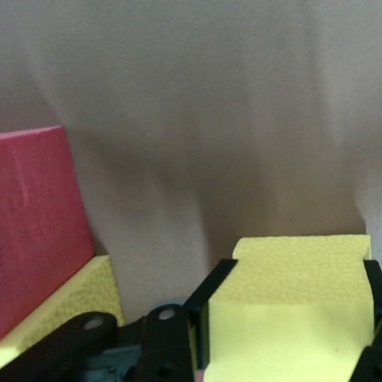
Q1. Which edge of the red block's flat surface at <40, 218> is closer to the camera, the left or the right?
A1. left

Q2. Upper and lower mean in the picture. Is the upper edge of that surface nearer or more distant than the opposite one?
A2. more distant

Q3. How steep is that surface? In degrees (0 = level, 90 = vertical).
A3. 89°

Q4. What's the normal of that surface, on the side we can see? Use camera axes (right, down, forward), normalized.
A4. [0.94, -0.12, -0.31]

